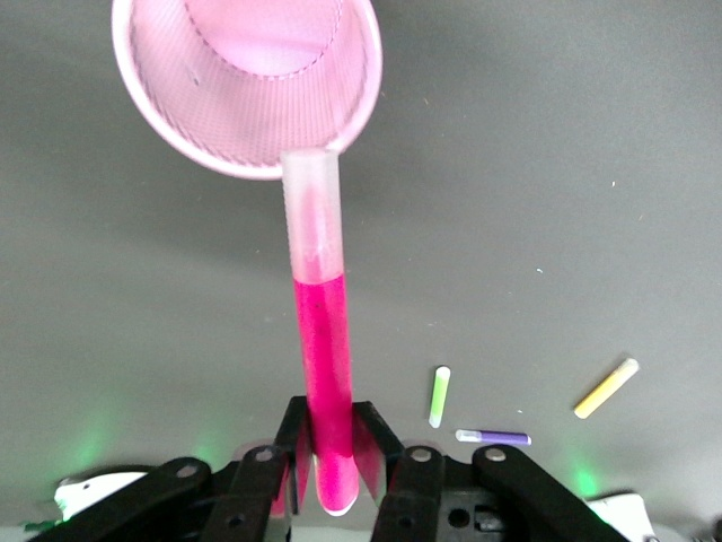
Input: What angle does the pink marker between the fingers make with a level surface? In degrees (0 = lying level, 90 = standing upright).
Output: 21 degrees.
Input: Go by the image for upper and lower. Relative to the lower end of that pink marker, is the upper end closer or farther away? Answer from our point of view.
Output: Closer.
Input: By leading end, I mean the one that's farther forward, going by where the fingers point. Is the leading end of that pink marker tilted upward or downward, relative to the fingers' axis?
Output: Down.
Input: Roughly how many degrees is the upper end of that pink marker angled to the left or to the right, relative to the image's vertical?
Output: 5 degrees left.
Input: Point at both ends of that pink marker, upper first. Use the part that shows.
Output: (306, 149) and (340, 515)
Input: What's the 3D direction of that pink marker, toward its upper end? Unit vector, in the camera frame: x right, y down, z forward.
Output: (-0.04, -0.91, -0.41)
